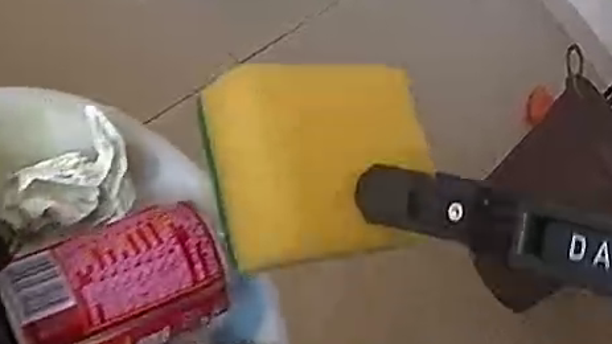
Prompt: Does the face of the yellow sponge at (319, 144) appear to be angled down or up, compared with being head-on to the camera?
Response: Up.

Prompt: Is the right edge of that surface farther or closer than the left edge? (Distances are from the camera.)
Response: Farther.

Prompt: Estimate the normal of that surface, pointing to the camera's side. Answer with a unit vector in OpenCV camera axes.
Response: [0.64, -0.26, -0.73]

